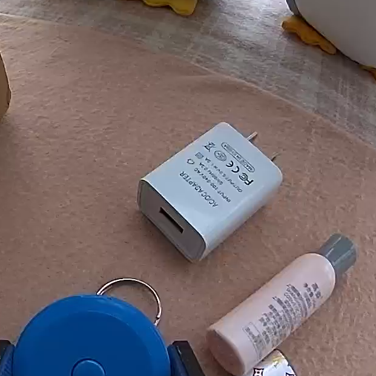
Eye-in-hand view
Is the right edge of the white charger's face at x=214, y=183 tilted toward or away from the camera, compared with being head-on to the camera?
Away from the camera
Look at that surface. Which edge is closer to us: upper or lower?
The lower edge
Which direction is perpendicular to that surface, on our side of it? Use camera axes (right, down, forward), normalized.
(0.18, -0.53, -0.83)
